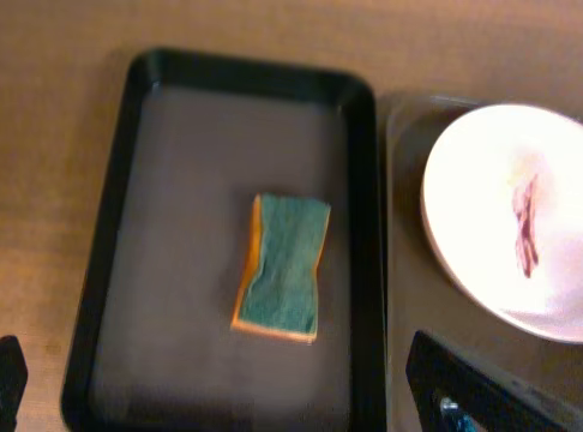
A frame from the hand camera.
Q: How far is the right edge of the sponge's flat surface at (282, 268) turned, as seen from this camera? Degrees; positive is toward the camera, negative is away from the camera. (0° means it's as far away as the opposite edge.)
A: -13
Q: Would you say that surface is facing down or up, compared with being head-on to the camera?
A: Up.
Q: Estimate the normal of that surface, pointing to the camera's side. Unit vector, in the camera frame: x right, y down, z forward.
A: x=0.25, y=-0.33, z=-0.91
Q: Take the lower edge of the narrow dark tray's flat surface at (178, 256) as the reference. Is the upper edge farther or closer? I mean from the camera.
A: Farther.
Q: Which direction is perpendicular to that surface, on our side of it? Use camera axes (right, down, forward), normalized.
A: x=0.23, y=-0.32, z=-0.92
